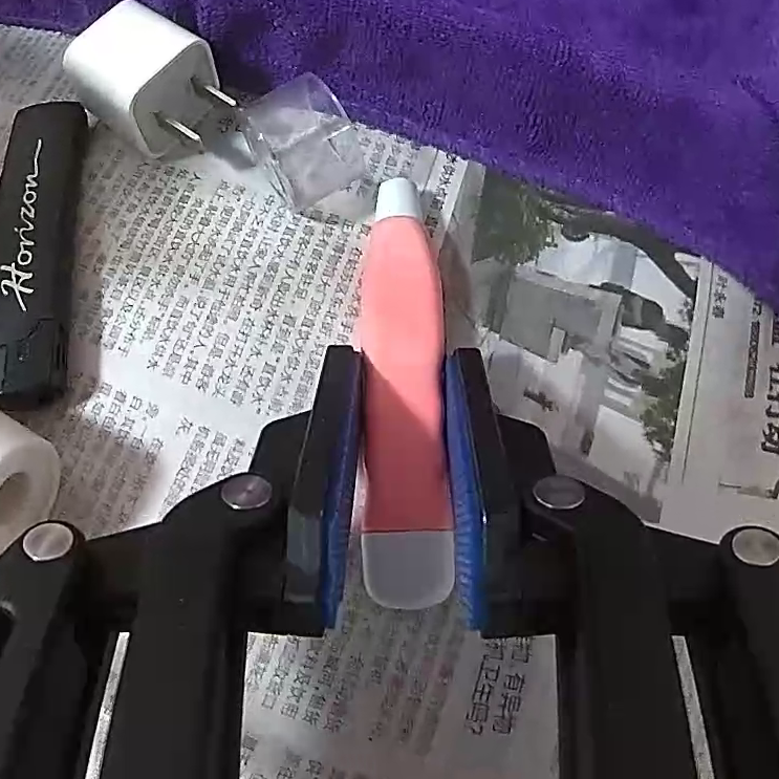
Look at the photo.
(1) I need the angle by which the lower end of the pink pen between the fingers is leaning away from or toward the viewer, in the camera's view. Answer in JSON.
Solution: {"direction": "toward", "degrees": 21}
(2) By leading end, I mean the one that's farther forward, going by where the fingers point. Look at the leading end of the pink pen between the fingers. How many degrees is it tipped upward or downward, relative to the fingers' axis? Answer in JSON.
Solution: {"direction": "up", "degrees": 40}
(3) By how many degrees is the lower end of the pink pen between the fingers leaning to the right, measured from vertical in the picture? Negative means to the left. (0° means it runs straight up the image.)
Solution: 2
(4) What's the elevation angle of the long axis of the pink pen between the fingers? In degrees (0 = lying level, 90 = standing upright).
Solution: 5°
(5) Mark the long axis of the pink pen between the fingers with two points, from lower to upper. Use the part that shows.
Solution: (411,608) and (398,178)
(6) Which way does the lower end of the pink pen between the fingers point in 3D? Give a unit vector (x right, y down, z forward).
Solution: (0.02, 0.95, -0.33)
